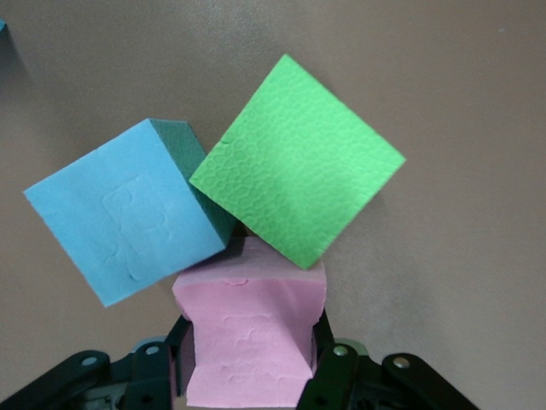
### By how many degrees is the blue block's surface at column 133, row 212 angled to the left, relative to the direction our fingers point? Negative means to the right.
0

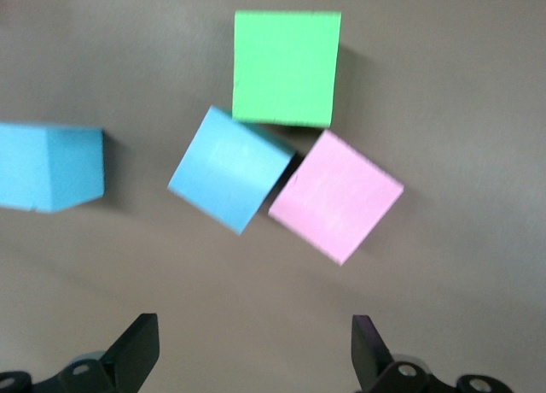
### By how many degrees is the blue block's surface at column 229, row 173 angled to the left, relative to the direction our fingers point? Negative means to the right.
7

